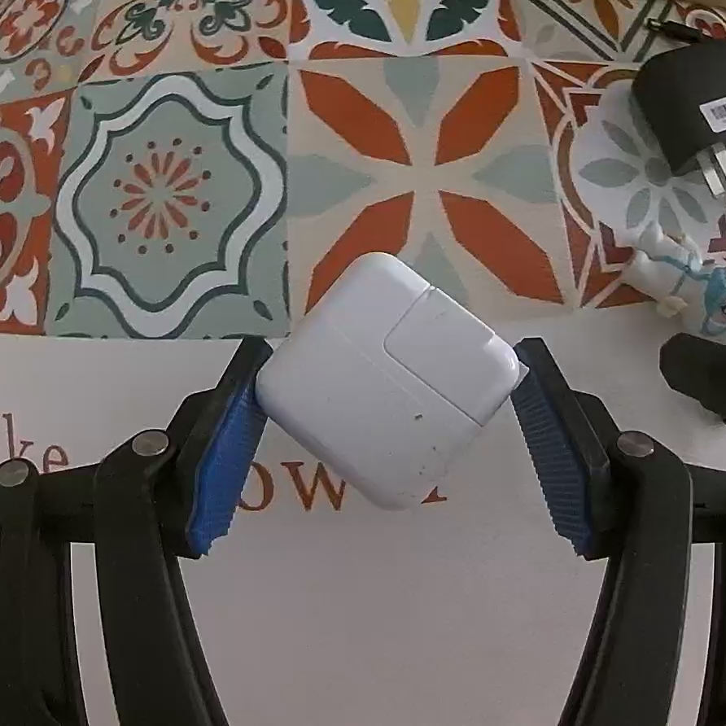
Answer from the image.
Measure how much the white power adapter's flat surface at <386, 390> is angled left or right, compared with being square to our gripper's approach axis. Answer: 1 degree left
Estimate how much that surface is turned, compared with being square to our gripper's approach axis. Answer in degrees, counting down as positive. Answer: -33
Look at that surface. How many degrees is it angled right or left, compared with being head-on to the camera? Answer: 1 degree left
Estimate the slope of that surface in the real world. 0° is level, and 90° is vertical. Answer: 3 degrees
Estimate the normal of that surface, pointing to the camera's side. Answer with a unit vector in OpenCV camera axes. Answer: (-0.05, -0.02, -1.00)
